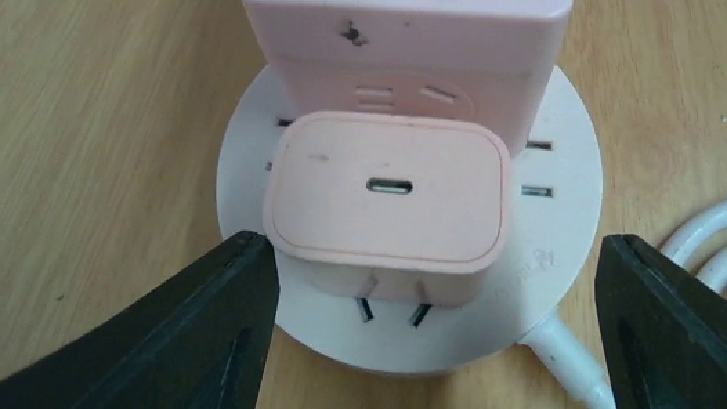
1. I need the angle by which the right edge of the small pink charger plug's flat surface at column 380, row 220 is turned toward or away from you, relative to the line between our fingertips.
3 degrees away
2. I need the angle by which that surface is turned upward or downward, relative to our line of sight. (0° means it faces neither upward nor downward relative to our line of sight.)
14 degrees up
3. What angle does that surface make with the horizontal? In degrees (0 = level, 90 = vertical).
2 degrees
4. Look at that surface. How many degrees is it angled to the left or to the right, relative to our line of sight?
3 degrees left
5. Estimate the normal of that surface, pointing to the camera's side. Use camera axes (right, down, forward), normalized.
(-0.08, -0.27, -0.96)
